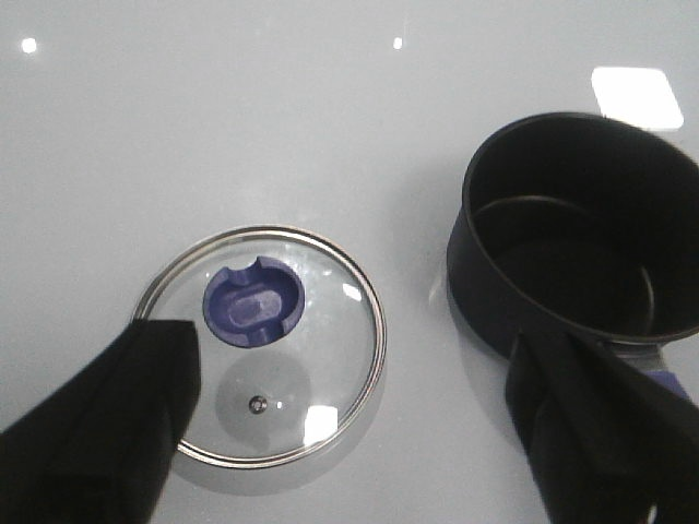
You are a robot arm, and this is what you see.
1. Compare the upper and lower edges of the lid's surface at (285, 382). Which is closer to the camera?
The lower edge
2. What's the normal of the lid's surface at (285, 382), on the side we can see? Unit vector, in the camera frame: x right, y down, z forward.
(0.05, -0.51, -0.86)
